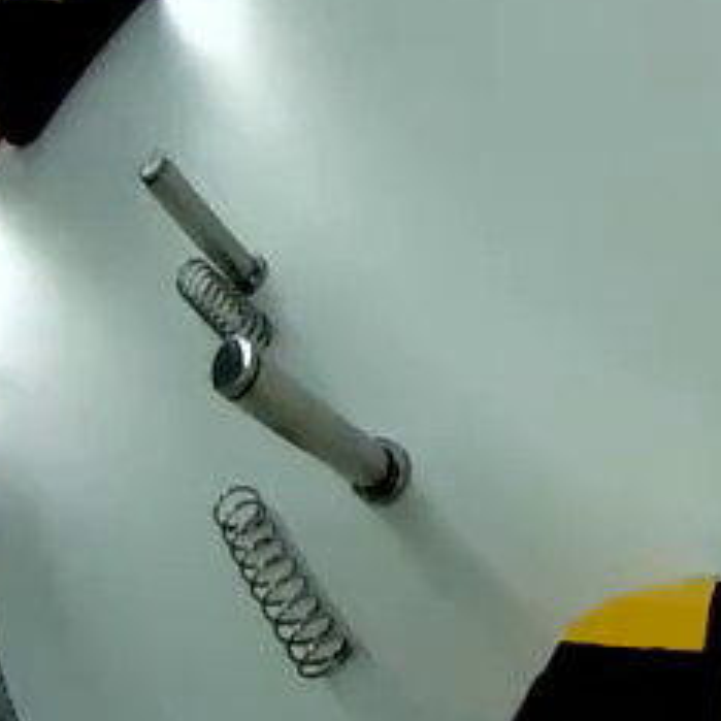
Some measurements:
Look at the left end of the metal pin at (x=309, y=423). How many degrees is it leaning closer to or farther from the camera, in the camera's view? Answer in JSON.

{"direction": "closer", "degrees": 49}

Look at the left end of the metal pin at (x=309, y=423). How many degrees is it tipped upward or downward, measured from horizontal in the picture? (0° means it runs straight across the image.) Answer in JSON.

{"direction": "up", "degrees": 36}

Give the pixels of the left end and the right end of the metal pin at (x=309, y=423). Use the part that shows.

(x=217, y=351) and (x=406, y=488)

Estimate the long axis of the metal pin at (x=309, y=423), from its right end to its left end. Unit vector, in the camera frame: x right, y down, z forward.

[-0.50, -0.45, -0.74]

